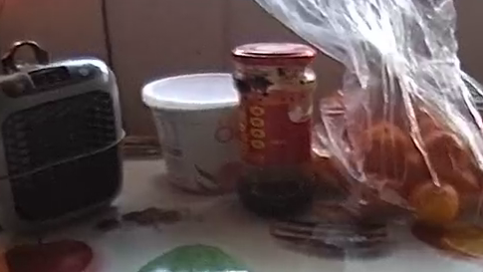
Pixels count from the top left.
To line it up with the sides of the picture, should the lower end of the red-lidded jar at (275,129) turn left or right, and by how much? 0°
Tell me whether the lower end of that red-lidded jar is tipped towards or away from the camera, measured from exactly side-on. away
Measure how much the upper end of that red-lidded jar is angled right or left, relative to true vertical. 2° right
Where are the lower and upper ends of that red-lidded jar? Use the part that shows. (274,216) and (275,42)
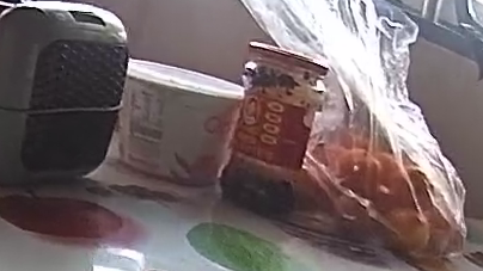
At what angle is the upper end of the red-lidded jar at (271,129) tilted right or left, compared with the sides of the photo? 14° right
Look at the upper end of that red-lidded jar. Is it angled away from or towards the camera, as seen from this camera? towards
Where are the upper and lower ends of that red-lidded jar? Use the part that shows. (289,50) and (251,208)
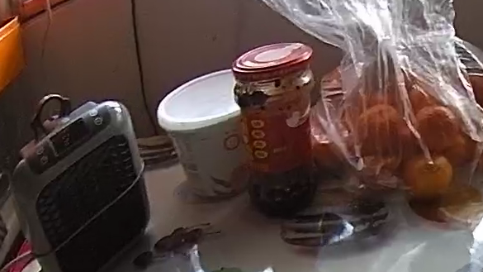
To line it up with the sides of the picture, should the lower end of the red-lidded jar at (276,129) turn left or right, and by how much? turn it 6° left
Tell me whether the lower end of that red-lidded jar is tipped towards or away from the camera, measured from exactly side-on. away
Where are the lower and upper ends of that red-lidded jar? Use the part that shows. (288,215) and (270,44)
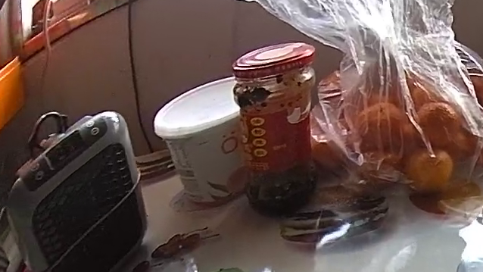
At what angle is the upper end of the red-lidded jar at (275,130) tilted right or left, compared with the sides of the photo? 4° left
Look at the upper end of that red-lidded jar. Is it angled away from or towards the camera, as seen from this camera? towards
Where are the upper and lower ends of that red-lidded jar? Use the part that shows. (272,45) and (285,215)
